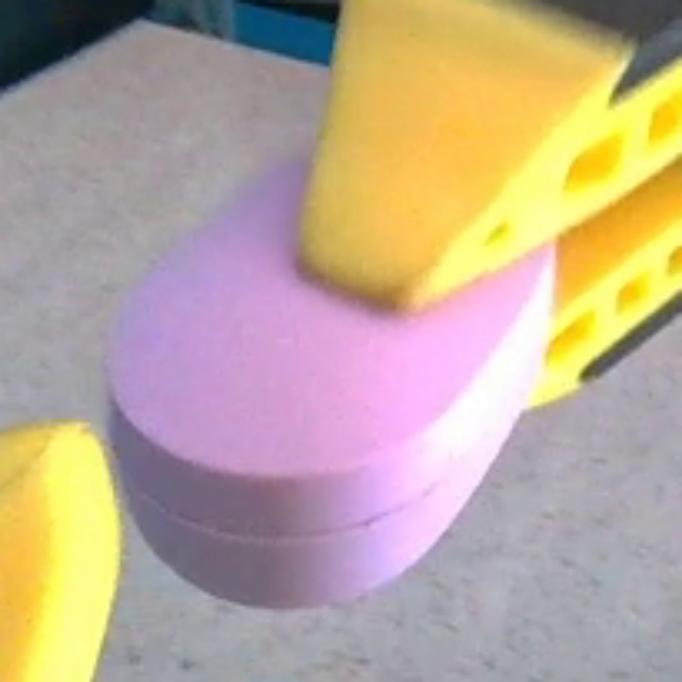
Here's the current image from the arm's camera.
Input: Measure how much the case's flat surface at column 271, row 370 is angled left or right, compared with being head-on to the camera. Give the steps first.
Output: Normal (right, down, forward): [-0.01, -0.68, -0.73]
Result: Left by 4°
